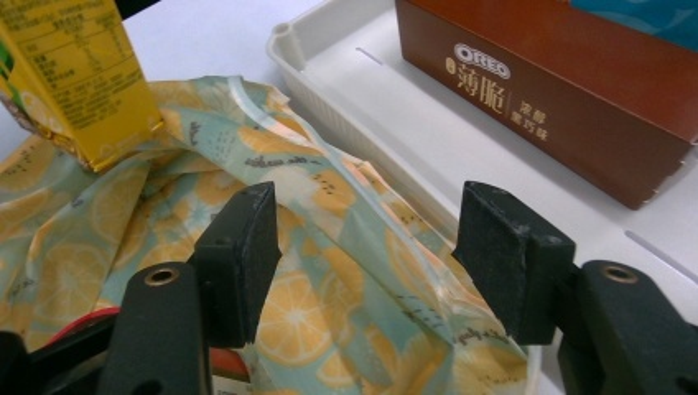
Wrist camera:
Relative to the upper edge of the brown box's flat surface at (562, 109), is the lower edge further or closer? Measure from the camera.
Further
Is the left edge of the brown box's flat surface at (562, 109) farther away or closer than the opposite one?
Farther away
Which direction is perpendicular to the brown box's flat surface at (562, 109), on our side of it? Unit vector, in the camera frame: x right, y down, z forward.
x=-0.80, y=0.57, z=-0.17
